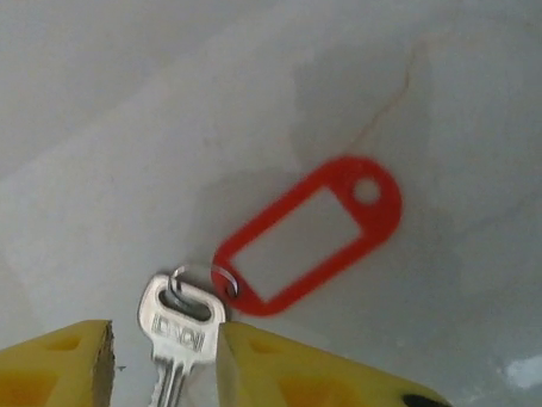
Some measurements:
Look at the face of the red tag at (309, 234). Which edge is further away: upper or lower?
Lower.
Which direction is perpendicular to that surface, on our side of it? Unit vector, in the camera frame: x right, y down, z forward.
(-0.15, 0.21, -0.97)
